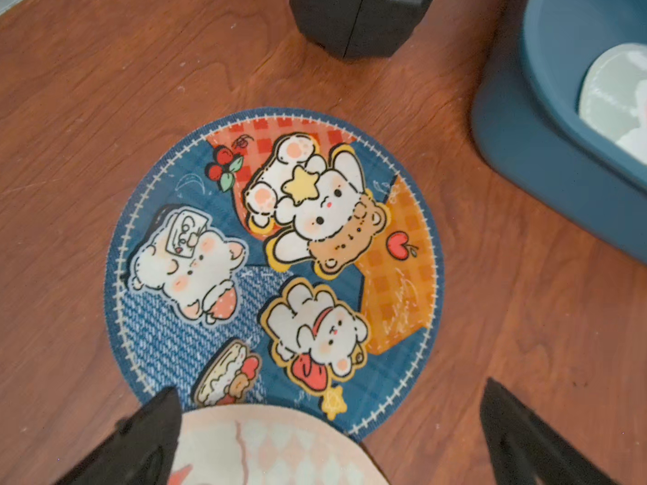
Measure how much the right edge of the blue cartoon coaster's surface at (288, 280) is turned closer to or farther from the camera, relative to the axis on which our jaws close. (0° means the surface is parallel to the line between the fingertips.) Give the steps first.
Normal (right, down, forward): x=0.16, y=-0.17, z=-0.97
Line between the fingertips: x=1.00, y=0.00, z=-0.04
Result: 11° farther.

